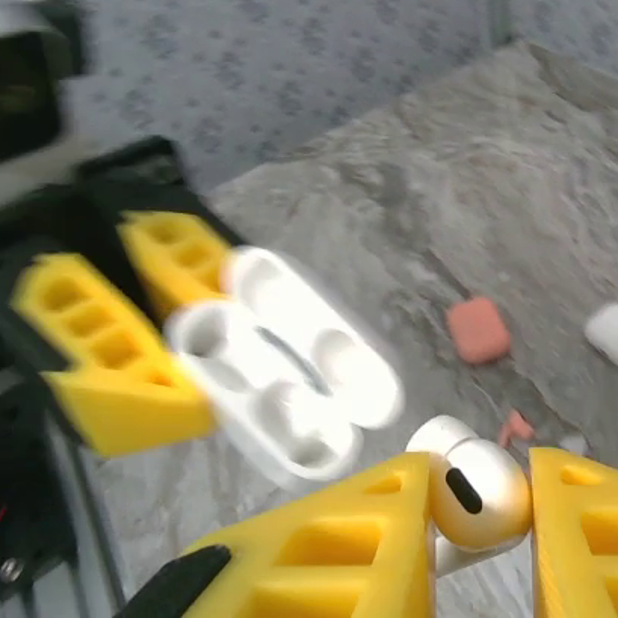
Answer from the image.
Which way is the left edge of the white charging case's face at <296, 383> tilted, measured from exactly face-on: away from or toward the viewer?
Away.

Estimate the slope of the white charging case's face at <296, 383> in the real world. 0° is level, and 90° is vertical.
37°.

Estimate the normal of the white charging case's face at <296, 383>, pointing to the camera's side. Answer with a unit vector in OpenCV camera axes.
[-0.33, -0.05, -0.94]

